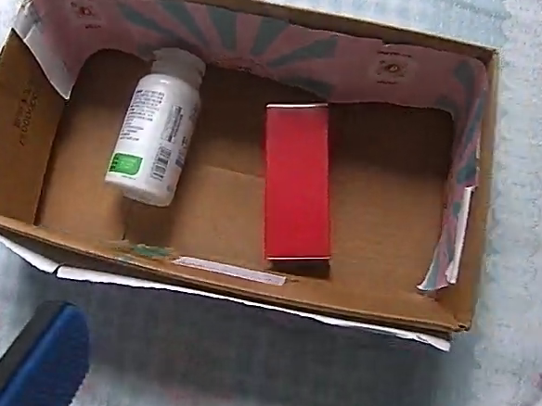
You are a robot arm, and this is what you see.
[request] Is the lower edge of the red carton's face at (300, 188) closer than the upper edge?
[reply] yes
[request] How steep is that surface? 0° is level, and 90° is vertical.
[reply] 2 degrees
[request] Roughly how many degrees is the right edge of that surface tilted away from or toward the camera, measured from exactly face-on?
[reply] 3 degrees toward the camera
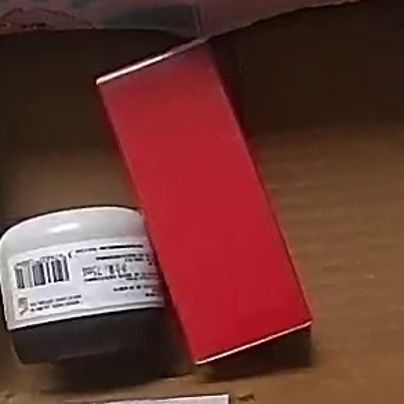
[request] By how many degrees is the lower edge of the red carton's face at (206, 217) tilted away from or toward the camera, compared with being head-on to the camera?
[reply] 8 degrees toward the camera
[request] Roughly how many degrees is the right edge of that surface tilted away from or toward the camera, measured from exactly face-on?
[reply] 5 degrees toward the camera
